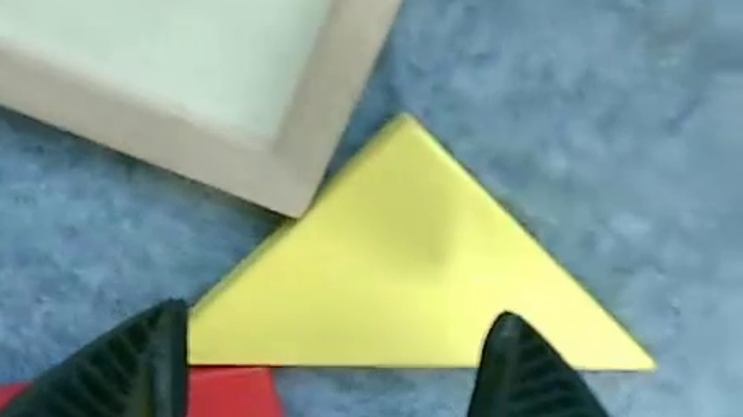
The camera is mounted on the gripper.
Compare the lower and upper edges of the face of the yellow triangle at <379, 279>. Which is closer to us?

The upper edge.

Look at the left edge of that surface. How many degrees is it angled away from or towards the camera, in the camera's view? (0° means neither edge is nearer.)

Towards the camera by 8 degrees.

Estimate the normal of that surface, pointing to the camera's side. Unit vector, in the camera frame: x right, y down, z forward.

[0.12, 0.37, -0.92]

